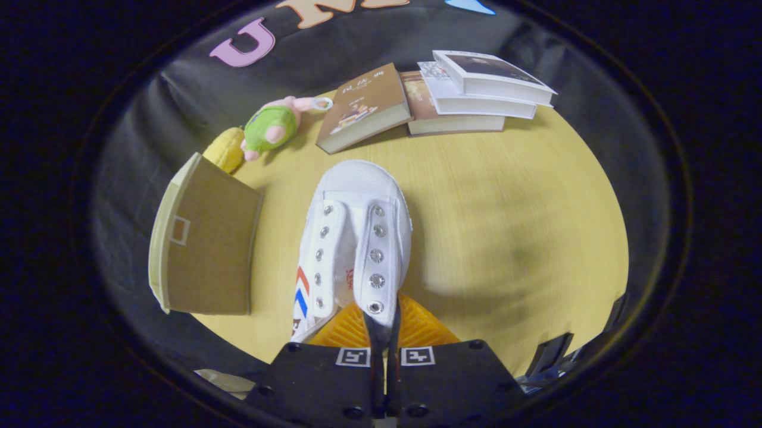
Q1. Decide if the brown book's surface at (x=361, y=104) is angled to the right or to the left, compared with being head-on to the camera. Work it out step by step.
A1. Normal (right, down, forward): x=-0.51, y=-0.33, z=-0.79
Result: to the left

